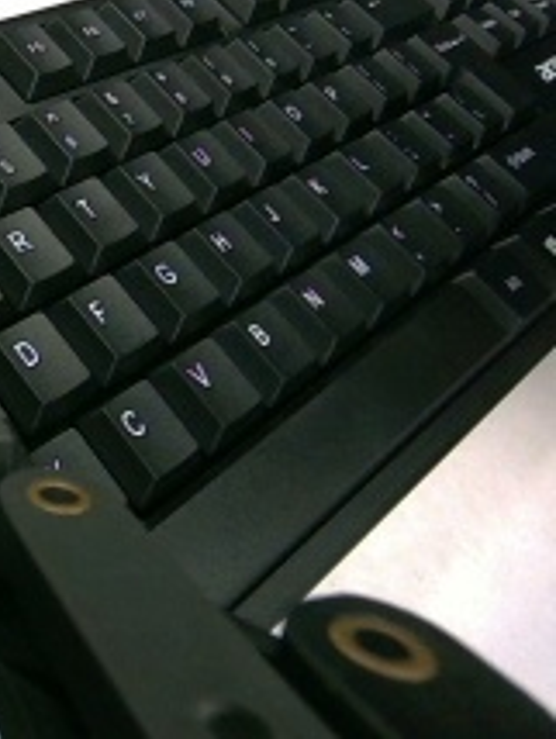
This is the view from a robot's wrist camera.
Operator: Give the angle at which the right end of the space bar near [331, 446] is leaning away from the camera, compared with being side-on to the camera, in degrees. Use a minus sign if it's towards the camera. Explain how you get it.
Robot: Ends: right [495, 296]; left [189, 576]
Axis, left to right (right, down, forward): x=0.46, y=-0.42, z=0.78
Result: 53
